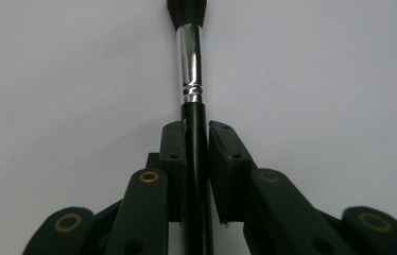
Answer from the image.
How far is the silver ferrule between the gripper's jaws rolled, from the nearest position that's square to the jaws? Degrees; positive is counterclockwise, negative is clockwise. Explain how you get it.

Ends: upper [188, 24]; lower [192, 102]
Axis, lower to upper (right, down, forward): [-0.06, -0.97, 0.24]
Fingers: [-0.11, -0.30, 0.95]
Result: 2

